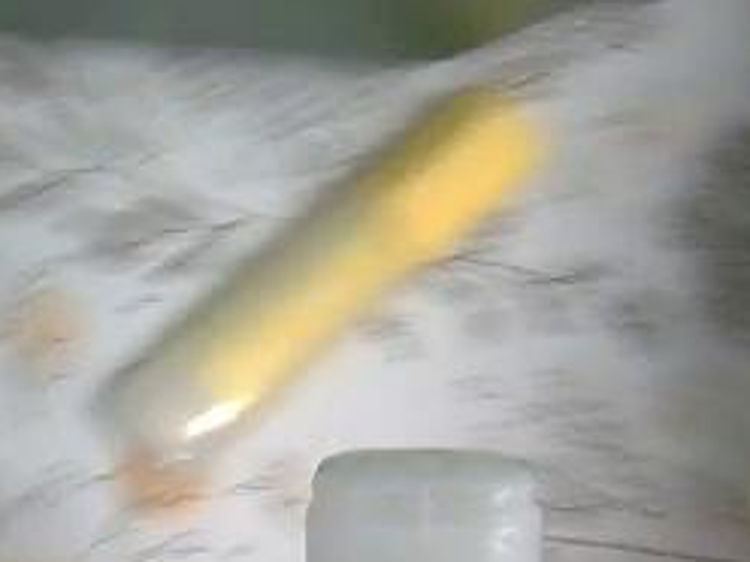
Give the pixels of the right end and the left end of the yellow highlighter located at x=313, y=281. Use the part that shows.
x=524, y=103 and x=115, y=450

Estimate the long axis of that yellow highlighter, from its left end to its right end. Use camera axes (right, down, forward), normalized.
x=0.75, y=-0.60, z=0.28

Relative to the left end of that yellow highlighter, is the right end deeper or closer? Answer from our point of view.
Deeper.

